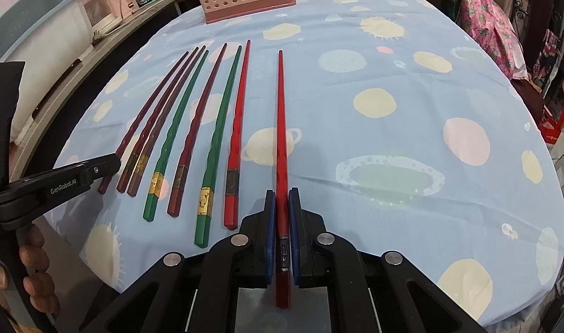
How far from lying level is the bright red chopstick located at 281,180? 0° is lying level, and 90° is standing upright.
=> 5 deg
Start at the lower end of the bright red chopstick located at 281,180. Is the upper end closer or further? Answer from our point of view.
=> further
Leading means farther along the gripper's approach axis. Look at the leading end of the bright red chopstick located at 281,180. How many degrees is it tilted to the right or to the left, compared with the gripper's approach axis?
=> 1 deg left
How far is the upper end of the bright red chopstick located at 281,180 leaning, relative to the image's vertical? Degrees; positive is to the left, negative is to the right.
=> 1
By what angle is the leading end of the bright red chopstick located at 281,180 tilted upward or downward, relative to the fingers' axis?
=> 32 deg up
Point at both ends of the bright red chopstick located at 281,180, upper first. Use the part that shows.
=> 280,50 and 283,308
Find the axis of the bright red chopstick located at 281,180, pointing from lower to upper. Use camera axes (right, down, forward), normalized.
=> [-0.01, -0.80, 0.60]
